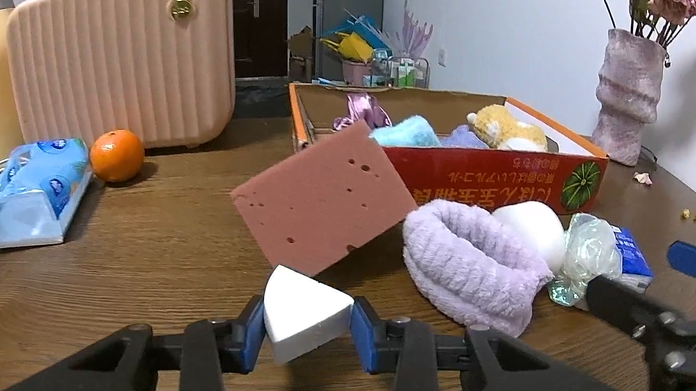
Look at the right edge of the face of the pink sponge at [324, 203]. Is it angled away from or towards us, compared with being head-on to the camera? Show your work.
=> Normal (right, down, forward): (0.24, -0.17, -0.96)
Result: Away from us.
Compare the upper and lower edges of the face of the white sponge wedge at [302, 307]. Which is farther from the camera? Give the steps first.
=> Normal (right, down, forward): (-0.05, -0.87, -0.49)
Result: The upper edge.
